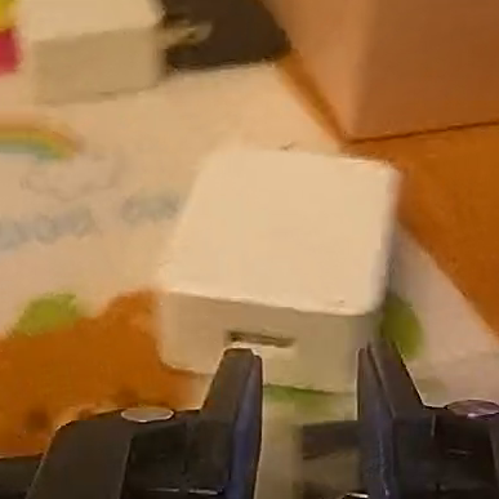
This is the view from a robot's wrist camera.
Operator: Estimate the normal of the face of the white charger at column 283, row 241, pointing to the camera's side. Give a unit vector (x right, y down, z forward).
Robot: x=0.02, y=-0.76, z=-0.65
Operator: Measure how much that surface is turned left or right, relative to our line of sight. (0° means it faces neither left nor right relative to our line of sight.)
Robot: Right by 3 deg
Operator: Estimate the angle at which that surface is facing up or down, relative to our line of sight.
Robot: Up by 50 deg
